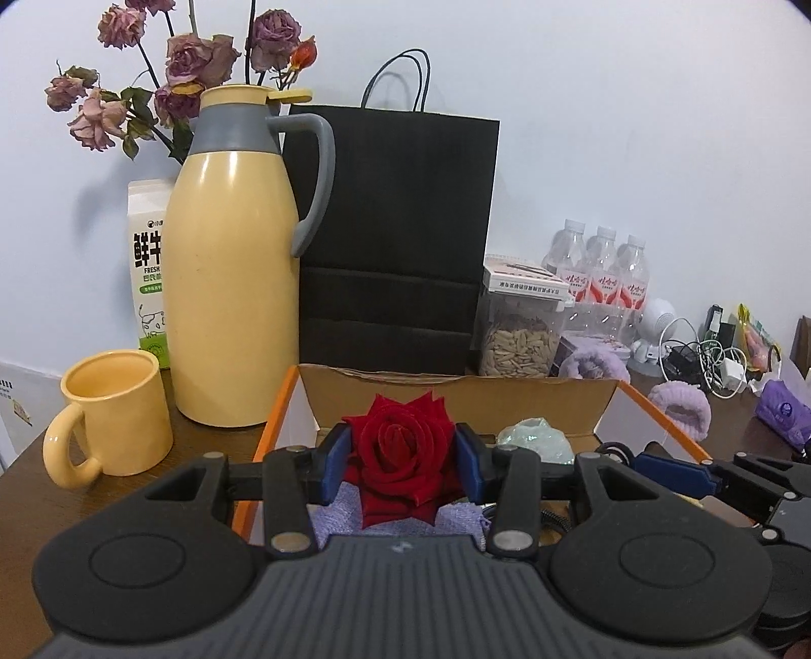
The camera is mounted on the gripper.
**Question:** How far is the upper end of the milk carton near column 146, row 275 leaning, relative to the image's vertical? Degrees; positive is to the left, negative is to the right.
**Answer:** 3

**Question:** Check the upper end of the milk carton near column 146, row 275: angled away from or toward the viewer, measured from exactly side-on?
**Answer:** toward the viewer

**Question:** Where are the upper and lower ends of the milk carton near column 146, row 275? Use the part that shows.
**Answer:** column 146, row 179 and column 156, row 370

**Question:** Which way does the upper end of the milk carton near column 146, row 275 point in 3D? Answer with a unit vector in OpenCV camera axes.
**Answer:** [0.08, -0.95, -0.29]

